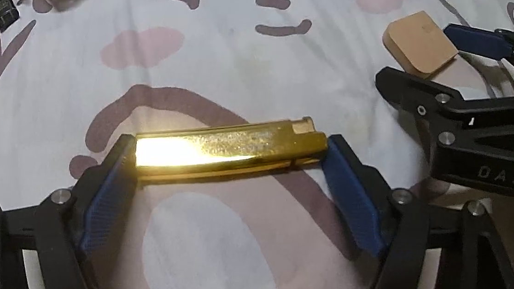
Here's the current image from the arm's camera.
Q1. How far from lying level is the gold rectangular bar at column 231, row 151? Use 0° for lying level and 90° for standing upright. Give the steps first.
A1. Ends: right column 326, row 136; left column 135, row 160
Axis, left to right (right, down, forward): (0.98, -0.14, 0.12)
Up: (0.12, -0.38, -0.92)
Result: 3 degrees

